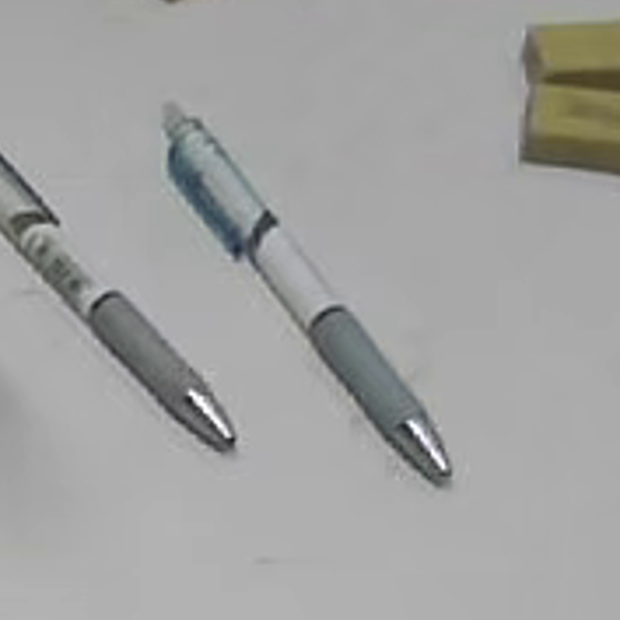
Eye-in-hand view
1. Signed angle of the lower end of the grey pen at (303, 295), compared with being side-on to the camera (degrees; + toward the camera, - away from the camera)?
33
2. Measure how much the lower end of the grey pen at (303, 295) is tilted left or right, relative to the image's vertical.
38° right.
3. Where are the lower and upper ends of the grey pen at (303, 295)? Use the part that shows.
(450, 479) and (160, 114)
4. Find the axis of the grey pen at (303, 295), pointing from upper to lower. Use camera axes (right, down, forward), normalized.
[0.52, 0.67, -0.53]
